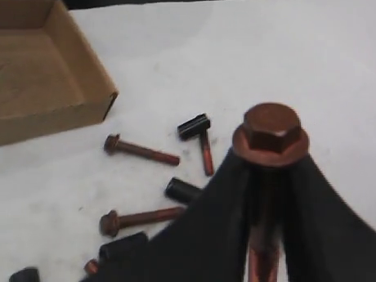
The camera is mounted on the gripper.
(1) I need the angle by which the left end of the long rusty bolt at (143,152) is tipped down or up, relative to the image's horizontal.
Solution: up by 15°
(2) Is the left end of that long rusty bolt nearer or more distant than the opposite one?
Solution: nearer
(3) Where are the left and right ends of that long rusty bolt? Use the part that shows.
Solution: (105,142) and (179,162)
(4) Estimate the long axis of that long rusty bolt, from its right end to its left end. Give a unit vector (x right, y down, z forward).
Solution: x=-0.91, y=-0.28, z=-0.32
